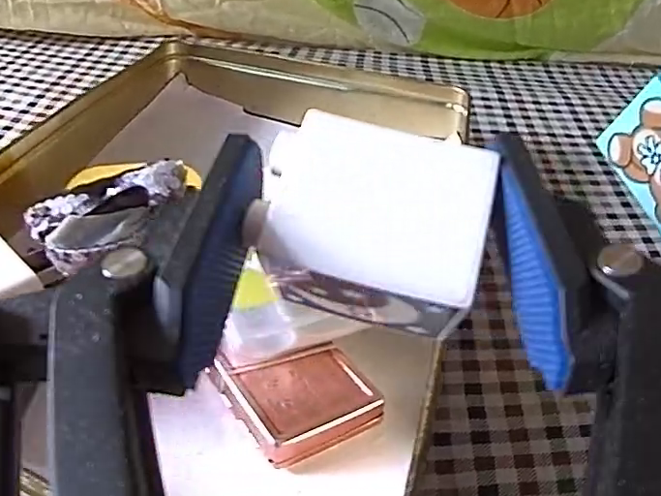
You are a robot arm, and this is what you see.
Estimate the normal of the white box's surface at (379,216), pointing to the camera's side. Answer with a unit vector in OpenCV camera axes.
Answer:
(-0.05, -0.33, -0.94)
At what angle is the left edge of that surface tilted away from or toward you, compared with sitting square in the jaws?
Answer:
away from me by 1°
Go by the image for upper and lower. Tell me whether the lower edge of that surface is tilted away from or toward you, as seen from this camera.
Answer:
toward me
